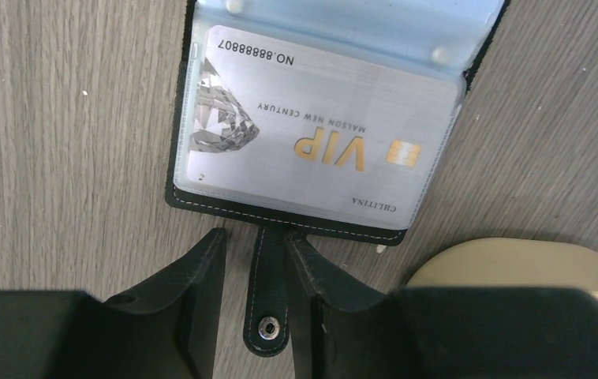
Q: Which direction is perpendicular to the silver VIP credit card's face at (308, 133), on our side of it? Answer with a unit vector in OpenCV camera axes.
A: [0.11, 0.36, -0.93]
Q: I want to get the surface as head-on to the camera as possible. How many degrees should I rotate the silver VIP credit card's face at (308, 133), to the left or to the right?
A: turn it 8 deg left
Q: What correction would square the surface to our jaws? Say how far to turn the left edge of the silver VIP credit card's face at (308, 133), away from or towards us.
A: 0 deg
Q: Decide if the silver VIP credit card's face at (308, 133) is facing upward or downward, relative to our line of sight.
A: down
